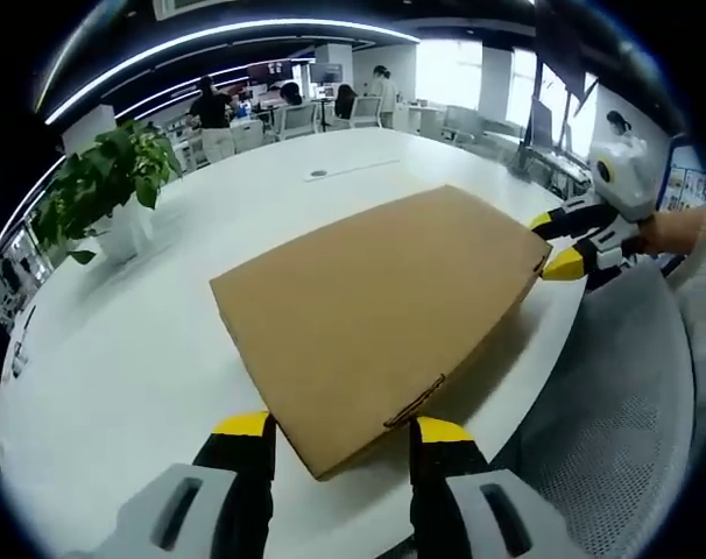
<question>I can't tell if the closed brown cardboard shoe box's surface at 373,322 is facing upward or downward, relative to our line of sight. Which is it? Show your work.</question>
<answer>Normal (right, down, forward): x=0.00, y=-0.71, z=-0.70
Result: up</answer>
